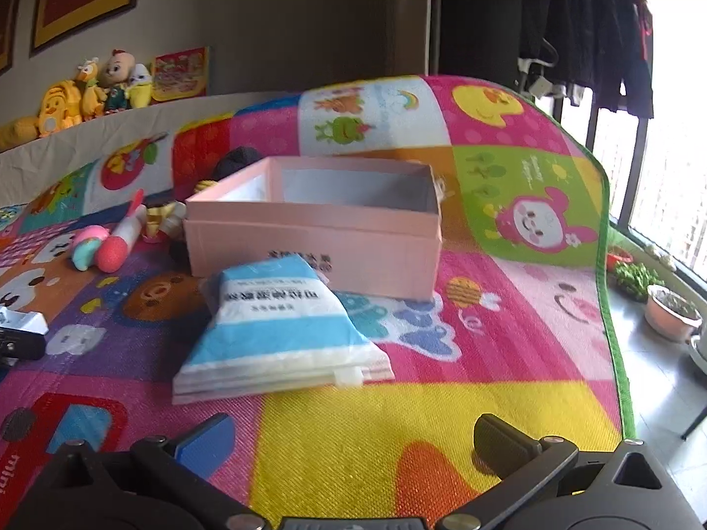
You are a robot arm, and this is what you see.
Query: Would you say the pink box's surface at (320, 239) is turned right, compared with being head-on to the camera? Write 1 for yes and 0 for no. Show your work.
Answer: Normal (right, down, forward): (-0.16, 0.42, -0.89)
Result: 0
